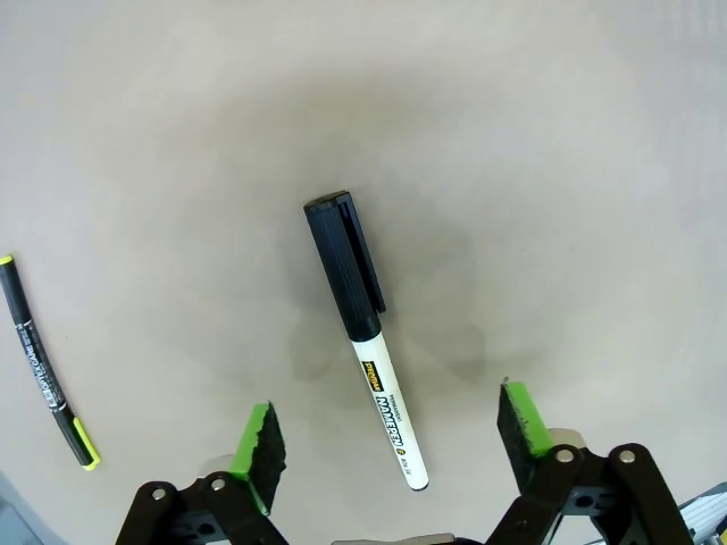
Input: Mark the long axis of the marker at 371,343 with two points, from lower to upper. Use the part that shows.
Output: 417,491 and 326,195
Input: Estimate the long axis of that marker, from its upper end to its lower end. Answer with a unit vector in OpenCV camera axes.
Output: (0.26, 0.89, 0.36)
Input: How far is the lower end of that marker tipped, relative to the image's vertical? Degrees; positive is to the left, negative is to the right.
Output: -17
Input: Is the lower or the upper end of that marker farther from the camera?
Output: Lower.
